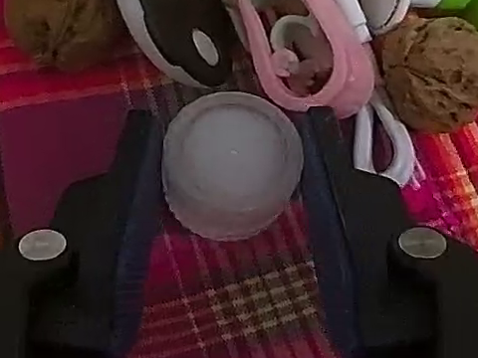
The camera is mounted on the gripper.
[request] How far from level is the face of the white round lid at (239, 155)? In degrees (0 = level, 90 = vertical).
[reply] 9 degrees
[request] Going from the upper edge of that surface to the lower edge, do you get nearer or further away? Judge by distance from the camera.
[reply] nearer
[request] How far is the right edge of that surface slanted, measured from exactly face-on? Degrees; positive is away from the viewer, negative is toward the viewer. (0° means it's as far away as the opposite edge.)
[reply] 14
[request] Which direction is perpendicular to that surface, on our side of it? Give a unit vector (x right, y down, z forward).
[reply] [0.23, -0.24, -0.94]
